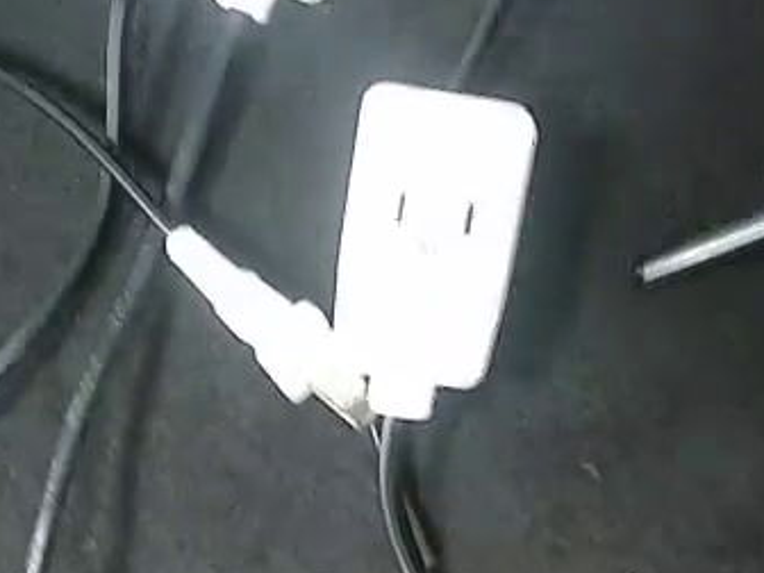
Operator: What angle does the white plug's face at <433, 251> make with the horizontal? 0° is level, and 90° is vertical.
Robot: 16 deg
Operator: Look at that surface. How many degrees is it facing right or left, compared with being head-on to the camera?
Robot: 10 deg left
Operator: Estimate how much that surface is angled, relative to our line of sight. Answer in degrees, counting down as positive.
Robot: 5
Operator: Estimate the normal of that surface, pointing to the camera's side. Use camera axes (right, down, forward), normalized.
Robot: x=-0.22, y=0.12, z=-0.97
